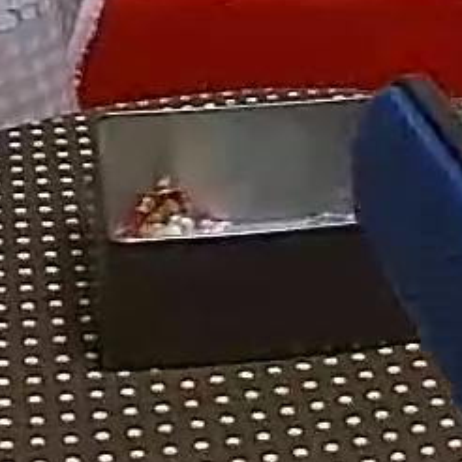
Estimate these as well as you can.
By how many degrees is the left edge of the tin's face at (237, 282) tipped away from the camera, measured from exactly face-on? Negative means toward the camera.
-13
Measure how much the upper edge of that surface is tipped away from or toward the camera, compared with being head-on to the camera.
toward the camera by 40 degrees
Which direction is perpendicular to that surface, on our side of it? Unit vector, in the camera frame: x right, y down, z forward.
x=0.17, y=0.59, z=-0.79
